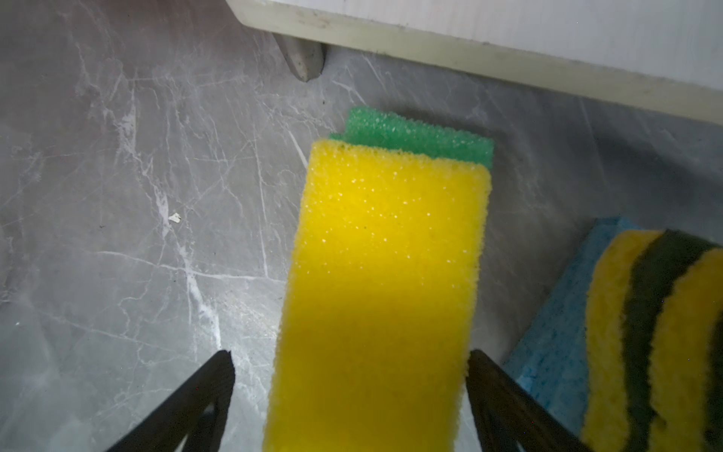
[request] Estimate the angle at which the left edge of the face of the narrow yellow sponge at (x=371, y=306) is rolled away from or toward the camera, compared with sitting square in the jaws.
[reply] 4 deg away
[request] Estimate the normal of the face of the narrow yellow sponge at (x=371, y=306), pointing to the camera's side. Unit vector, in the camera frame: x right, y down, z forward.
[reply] (-0.04, -0.05, -1.00)
